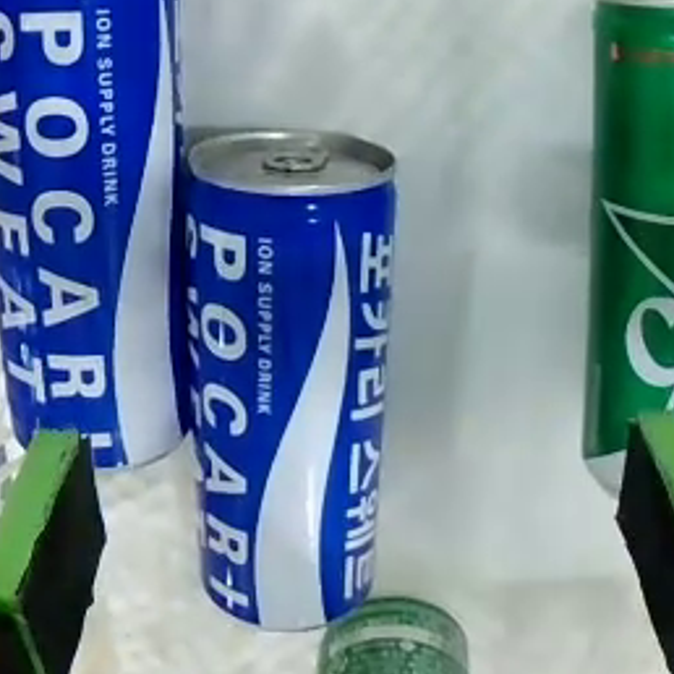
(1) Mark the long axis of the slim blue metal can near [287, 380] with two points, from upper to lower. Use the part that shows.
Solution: [297, 131] and [281, 628]
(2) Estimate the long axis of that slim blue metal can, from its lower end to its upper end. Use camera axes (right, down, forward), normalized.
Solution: [0.05, -0.89, -0.46]
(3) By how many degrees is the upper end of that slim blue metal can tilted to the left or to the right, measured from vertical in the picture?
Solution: right by 2°
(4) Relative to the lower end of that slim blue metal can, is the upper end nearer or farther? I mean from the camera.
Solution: nearer
